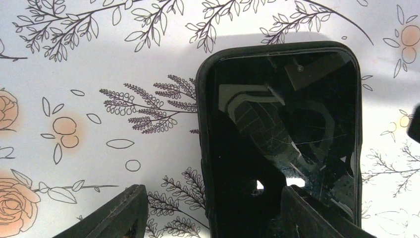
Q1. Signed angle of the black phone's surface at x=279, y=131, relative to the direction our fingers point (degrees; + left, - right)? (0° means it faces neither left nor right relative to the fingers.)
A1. -12

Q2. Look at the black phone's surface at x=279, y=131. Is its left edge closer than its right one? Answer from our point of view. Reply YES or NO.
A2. YES

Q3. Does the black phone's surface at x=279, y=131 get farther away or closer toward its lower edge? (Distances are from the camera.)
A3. Farther away

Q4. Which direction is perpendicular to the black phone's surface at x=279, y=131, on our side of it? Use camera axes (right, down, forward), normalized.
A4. (0.18, 0.13, -0.97)

